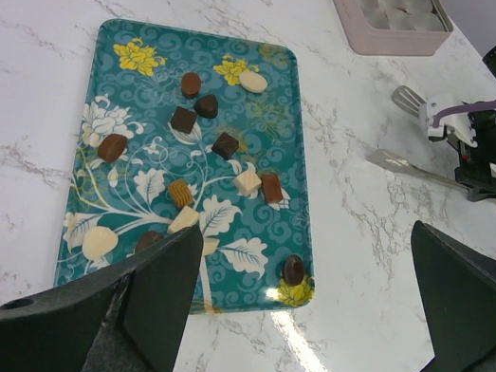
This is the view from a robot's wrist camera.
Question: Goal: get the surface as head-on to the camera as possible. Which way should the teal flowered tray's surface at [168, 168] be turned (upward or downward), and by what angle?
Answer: turn it 25 deg down

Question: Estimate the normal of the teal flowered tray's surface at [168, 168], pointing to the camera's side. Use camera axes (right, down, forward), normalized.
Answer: [0.17, -0.38, -0.91]

